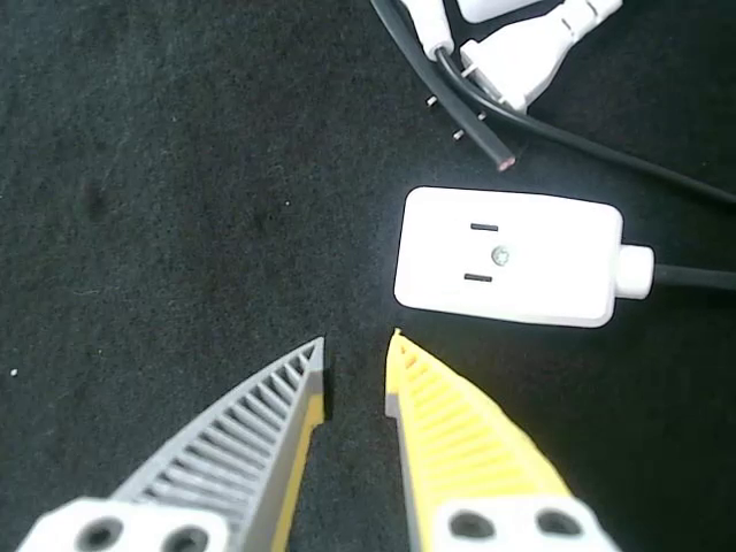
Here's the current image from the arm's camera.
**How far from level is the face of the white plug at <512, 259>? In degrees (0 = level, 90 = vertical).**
1°.

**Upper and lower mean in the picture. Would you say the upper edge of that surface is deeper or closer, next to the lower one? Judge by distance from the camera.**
Deeper.

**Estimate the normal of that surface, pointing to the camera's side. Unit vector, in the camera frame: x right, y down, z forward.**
x=-0.25, y=-0.12, z=-0.96

